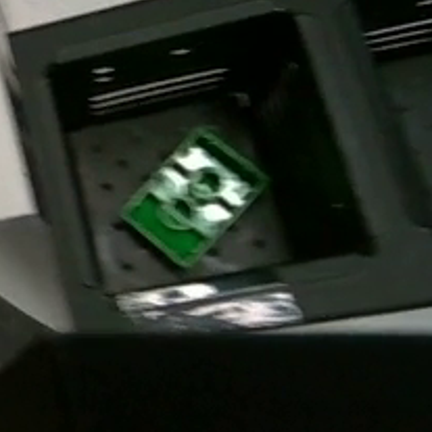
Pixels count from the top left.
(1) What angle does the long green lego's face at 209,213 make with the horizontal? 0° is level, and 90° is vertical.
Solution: 4 deg.
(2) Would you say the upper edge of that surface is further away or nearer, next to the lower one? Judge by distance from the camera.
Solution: Further away.
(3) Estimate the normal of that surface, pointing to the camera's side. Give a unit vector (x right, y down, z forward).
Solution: [0.07, -0.17, -0.98]
